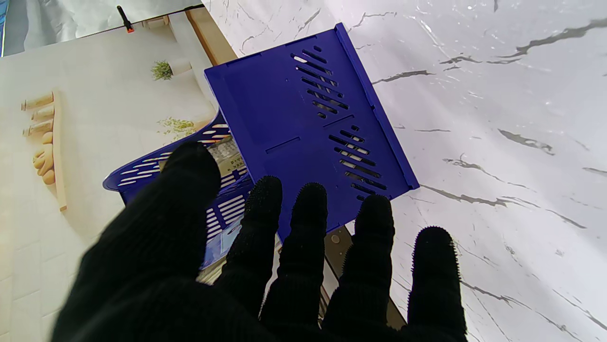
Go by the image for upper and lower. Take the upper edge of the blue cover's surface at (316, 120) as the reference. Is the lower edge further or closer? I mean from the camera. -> Closer.
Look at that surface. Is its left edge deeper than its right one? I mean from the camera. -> No.
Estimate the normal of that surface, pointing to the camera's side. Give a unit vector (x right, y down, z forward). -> [0.21, -0.16, -0.96]
